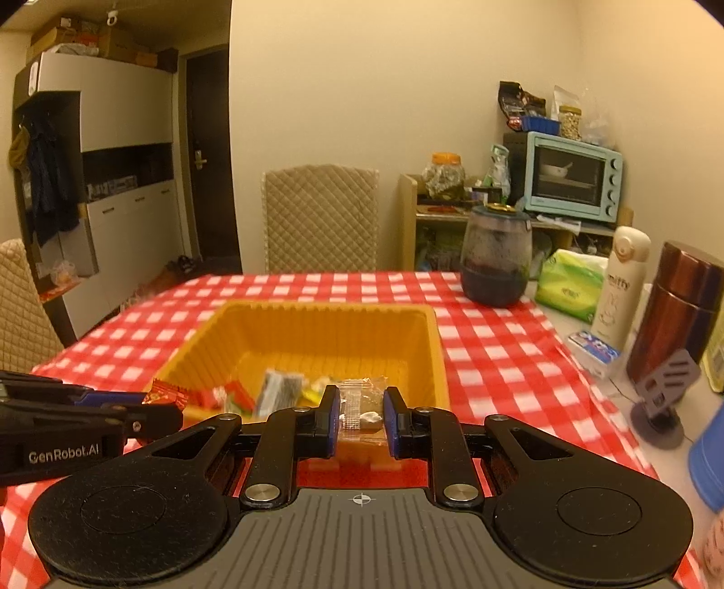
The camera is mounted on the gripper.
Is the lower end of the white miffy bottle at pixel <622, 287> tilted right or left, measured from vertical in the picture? Left
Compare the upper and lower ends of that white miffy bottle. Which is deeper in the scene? Lower
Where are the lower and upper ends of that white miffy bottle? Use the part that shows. <605, 345> and <634, 228>
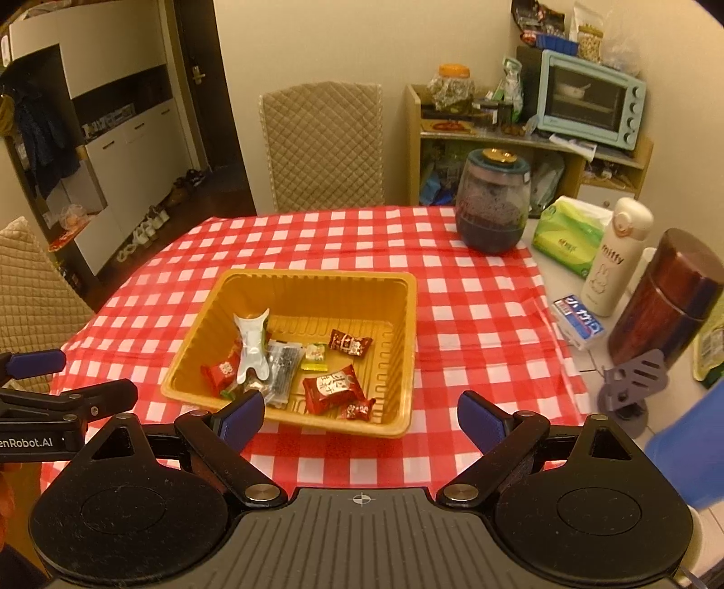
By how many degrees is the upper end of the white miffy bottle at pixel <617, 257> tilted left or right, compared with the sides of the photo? Right by 22 deg
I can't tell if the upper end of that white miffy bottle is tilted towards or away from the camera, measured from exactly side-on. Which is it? Towards
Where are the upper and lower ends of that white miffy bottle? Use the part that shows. <638, 201> and <593, 312>
